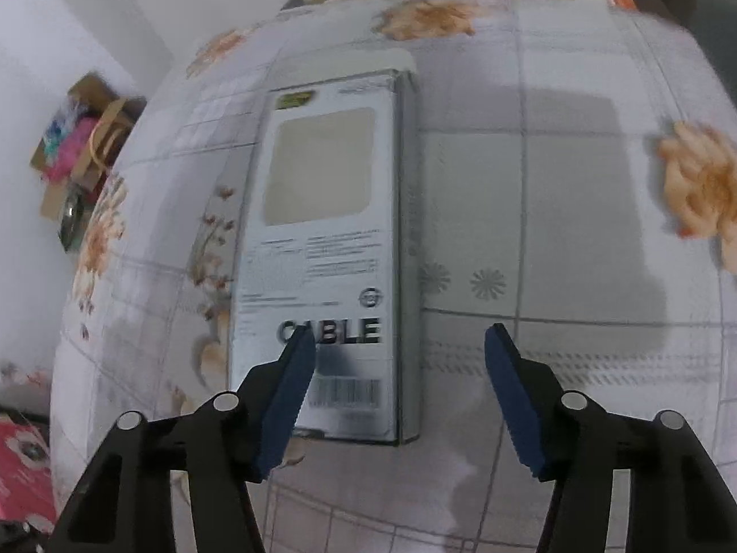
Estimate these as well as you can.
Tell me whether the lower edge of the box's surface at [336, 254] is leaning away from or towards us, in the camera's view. Towards us
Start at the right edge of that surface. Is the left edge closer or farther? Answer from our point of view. Farther
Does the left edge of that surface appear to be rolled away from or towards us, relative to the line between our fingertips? Away from us
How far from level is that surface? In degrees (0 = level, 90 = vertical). 4 deg
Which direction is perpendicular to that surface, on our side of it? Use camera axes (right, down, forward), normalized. (-0.31, -0.25, -0.92)
